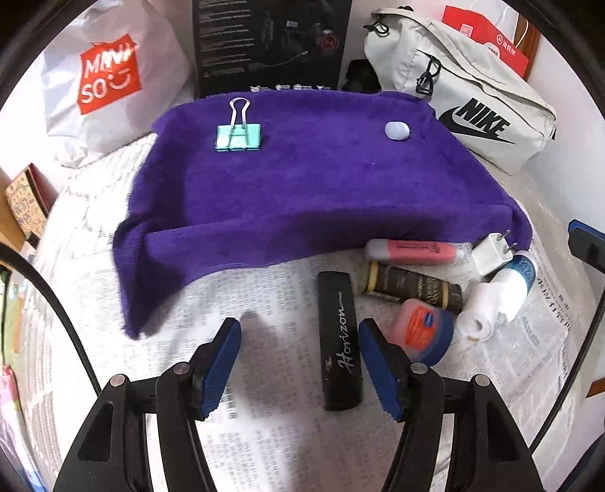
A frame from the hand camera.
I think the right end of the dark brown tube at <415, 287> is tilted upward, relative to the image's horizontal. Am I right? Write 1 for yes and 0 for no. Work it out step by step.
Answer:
Ends: right <464, 300>; left <366, 275>
Result: 0
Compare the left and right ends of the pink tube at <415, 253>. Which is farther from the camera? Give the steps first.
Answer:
Ends: left <364, 251>; right <464, 255>
Axis, right to left (right, down, forward): (-0.99, -0.02, -0.11)
Result: The right end
